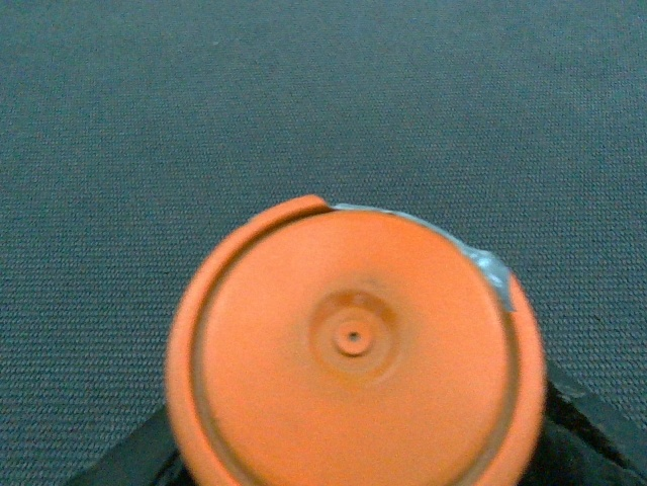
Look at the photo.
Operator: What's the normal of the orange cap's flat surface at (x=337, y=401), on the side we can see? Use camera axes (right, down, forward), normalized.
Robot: x=0.00, y=-0.30, z=-0.95
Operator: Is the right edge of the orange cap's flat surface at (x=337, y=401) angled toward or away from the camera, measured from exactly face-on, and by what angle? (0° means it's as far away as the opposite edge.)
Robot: Away from the camera by 2°
